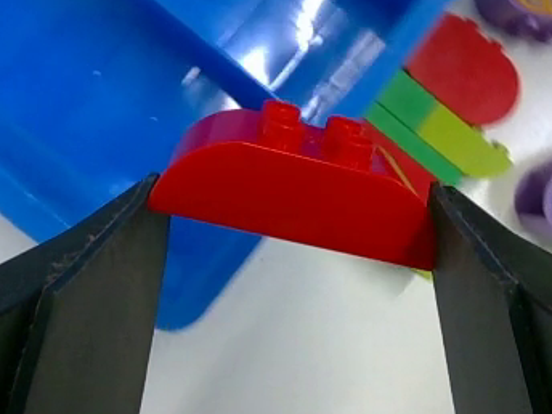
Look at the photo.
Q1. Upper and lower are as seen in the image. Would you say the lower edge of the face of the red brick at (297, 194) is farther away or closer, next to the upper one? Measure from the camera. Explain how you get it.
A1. Normal (right, down, forward): [-0.01, 0.41, -0.91]
Result: Farther away.

